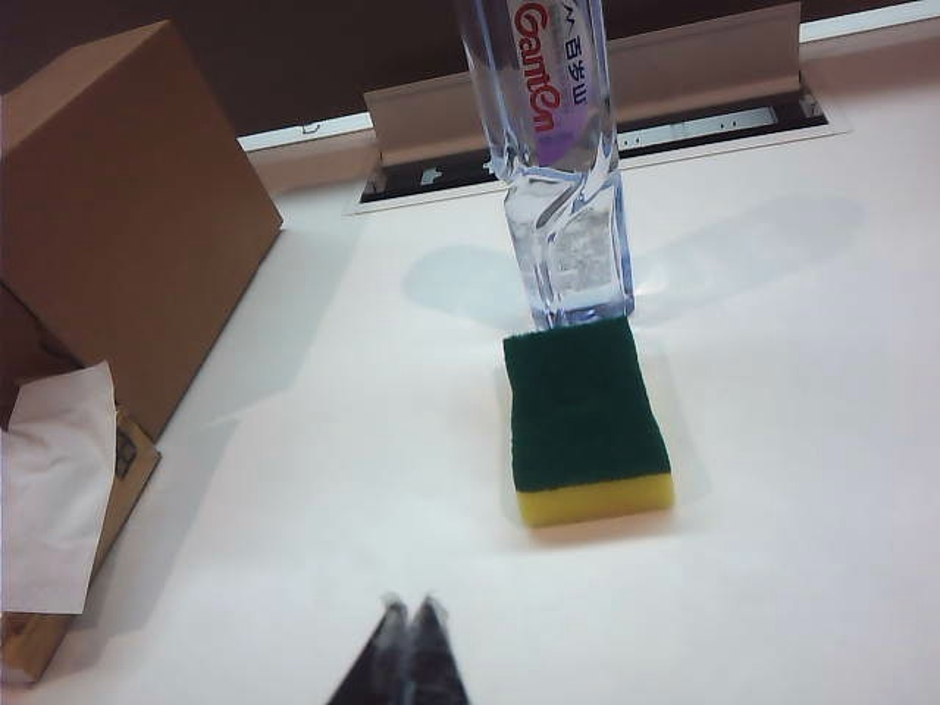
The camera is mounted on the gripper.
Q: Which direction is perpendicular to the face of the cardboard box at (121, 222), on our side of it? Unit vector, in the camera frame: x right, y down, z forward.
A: [0.95, -0.07, -0.30]
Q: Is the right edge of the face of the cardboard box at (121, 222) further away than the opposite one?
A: Yes
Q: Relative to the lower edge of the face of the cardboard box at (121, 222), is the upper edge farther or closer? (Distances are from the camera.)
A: Farther
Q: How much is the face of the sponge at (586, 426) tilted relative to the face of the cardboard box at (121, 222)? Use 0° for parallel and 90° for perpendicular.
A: 88 degrees
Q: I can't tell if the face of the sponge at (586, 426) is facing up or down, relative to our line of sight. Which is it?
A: Up
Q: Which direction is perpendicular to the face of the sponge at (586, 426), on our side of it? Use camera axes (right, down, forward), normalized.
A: [-0.24, -0.69, -0.69]
